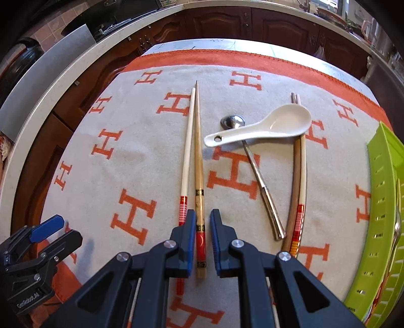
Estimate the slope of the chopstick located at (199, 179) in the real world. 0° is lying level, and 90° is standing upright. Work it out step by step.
Ends: upper (196, 80); lower (202, 277)
Axis, lower to upper (right, down, forward): (-0.03, -0.89, 0.46)
Up: (-0.14, -0.43, -0.89)
Result: 1 deg
